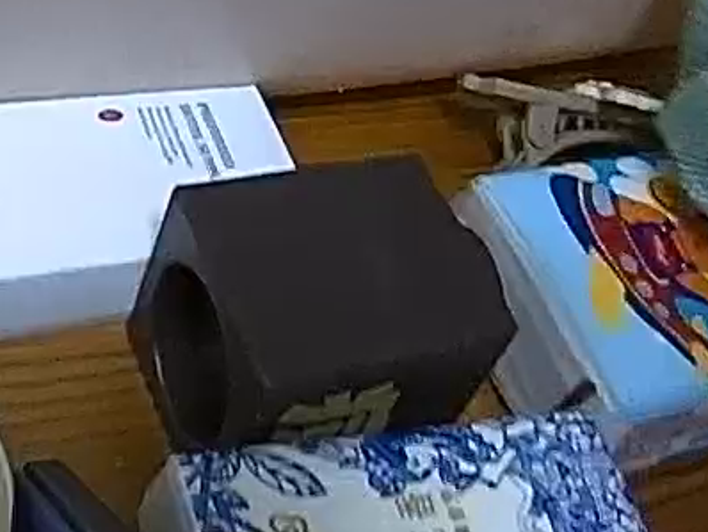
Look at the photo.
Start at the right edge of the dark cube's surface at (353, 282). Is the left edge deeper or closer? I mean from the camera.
Closer.
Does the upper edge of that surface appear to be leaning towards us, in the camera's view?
No.
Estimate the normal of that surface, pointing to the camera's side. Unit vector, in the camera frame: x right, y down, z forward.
(0.32, -0.60, -0.73)
